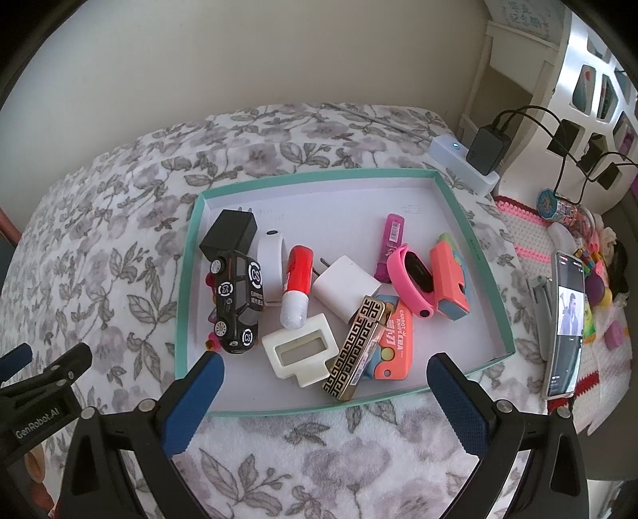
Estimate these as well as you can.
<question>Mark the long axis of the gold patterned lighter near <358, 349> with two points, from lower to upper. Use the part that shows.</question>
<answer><335, 398> and <379, 298></answer>
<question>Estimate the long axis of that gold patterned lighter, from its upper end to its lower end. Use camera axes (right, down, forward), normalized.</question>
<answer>x=-0.41, y=0.89, z=-0.21</answer>
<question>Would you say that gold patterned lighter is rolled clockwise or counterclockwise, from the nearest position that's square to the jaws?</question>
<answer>CW</answer>
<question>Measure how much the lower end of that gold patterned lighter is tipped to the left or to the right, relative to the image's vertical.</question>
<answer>left by 24°</answer>
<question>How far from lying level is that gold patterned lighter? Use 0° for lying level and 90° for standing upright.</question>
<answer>15°</answer>
